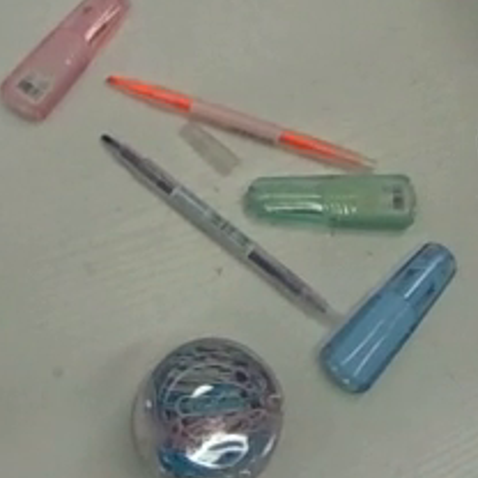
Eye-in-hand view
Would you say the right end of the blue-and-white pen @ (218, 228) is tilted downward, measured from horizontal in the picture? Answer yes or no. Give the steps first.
Ends: right (338, 321); left (101, 137)
Result: Yes.
